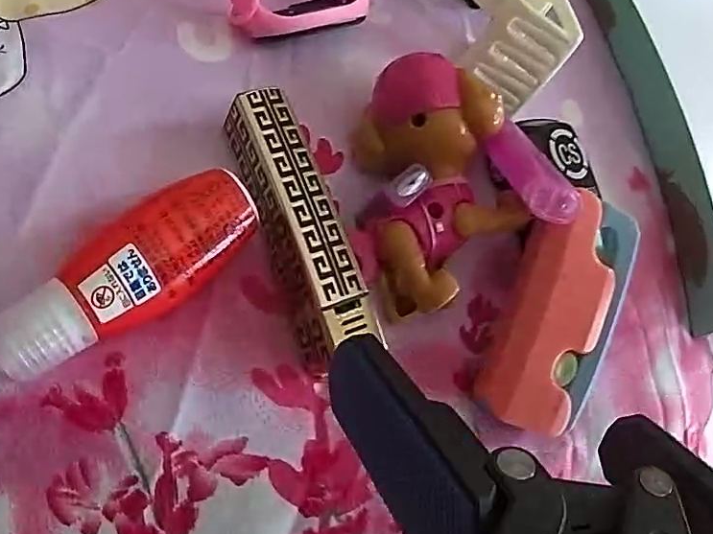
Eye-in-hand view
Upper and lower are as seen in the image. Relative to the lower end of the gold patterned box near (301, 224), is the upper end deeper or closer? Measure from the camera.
Deeper
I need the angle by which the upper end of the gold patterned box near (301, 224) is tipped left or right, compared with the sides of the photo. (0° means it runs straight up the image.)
Left by 21°
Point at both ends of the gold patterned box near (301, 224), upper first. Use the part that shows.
(246, 90) and (349, 360)
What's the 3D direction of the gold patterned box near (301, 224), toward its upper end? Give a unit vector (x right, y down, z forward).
x=-0.37, y=-0.92, z=0.12
